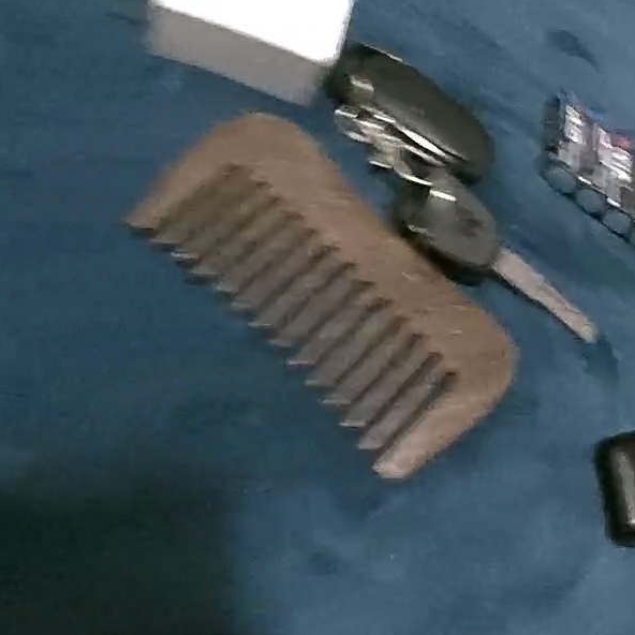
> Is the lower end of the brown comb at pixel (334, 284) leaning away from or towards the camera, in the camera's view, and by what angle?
6 degrees towards
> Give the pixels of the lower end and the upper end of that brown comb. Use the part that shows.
(466, 432) and (188, 147)
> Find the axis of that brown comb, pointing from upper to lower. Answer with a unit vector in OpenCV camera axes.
x=0.69, y=0.72, z=-0.08
